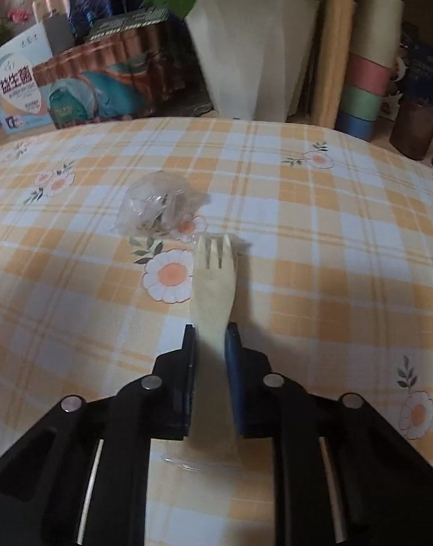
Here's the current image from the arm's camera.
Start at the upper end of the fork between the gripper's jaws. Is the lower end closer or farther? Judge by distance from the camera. Closer.
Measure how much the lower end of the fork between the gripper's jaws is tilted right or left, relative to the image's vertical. 0°.
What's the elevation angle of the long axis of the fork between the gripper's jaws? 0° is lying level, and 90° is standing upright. 2°.
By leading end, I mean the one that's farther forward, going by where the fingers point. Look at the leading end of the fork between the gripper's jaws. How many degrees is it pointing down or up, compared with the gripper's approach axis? 45° up.
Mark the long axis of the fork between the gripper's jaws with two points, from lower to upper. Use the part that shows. (210,456) and (212,235)
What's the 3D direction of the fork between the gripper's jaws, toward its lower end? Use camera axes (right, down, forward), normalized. [0.00, 0.87, -0.49]
